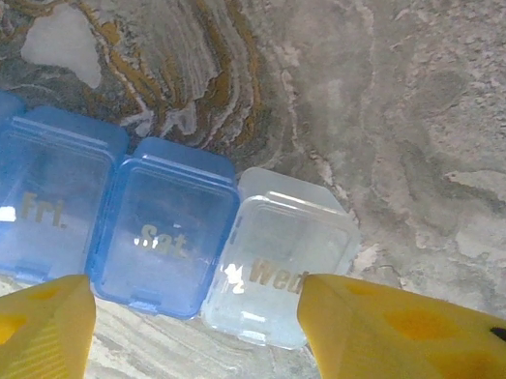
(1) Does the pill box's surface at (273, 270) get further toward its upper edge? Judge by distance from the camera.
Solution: no
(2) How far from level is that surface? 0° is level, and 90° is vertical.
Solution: 5°
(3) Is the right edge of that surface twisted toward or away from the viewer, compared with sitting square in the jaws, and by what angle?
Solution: 2° away from the viewer
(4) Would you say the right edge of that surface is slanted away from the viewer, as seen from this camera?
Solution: yes
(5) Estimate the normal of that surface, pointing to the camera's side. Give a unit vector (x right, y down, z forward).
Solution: [0.17, 0.38, -0.91]
